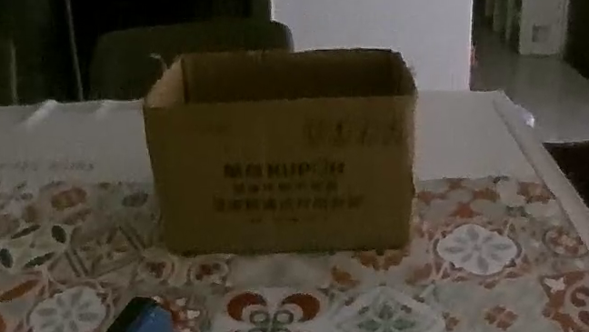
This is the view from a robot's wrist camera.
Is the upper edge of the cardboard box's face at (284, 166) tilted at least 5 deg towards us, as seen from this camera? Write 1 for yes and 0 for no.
1
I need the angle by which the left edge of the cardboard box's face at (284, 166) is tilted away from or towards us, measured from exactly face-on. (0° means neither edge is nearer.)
4 deg away from us.
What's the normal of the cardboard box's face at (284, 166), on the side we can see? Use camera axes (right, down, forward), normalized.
[-0.05, 0.48, -0.87]
